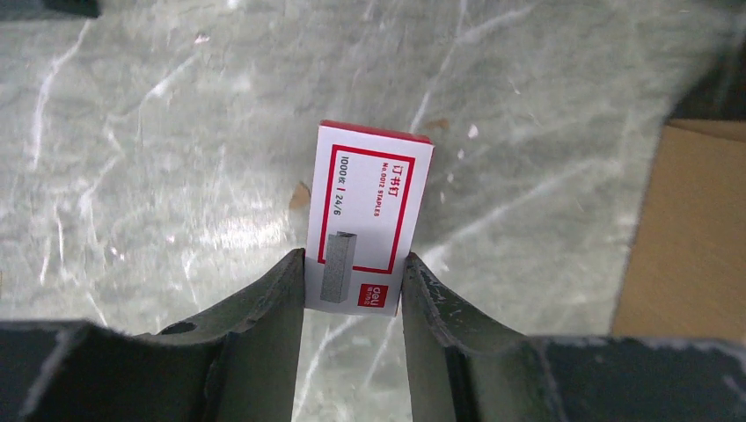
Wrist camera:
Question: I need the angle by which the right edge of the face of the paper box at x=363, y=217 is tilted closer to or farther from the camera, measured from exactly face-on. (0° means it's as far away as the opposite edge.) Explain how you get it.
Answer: Normal (right, down, forward): x=0.03, y=0.39, z=-0.92
Result: farther from the camera by 1 degree

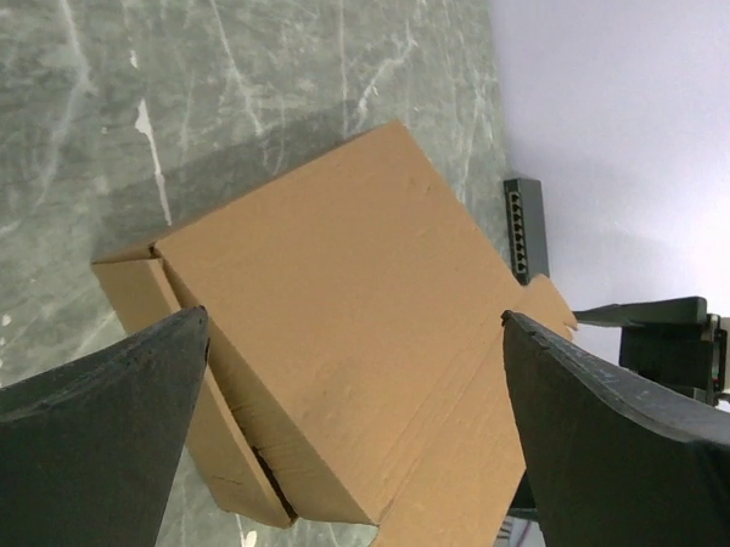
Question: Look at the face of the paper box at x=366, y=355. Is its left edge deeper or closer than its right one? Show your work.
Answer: Normal (right, down, forward): x=0.63, y=-0.38, z=-0.68
Result: closer

